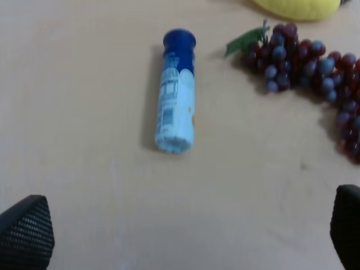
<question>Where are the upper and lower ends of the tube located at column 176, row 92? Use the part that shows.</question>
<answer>column 182, row 29 and column 171, row 152</answer>
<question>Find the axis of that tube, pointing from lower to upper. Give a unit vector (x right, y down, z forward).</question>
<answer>x=0.07, y=-0.89, z=0.46</answer>
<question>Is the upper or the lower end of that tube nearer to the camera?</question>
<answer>The lower end</answer>
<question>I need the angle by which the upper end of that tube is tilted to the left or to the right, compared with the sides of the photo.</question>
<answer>5 degrees to the right</answer>
